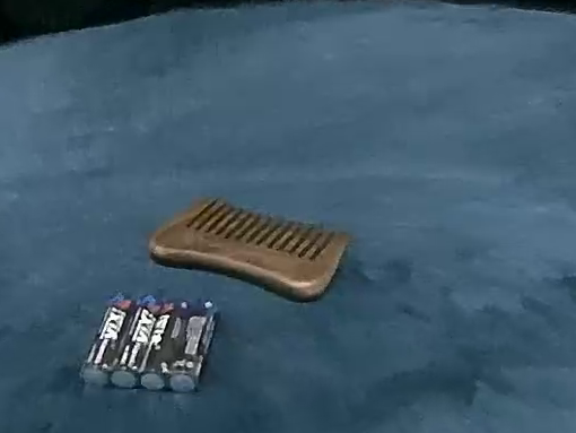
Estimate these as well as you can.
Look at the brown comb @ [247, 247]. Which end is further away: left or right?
Left

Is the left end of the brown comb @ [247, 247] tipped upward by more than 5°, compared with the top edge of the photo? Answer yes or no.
Yes

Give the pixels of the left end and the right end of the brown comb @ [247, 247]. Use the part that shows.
[153, 224] and [340, 273]

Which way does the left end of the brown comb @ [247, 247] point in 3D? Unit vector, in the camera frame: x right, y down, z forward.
[-0.90, -0.26, 0.36]

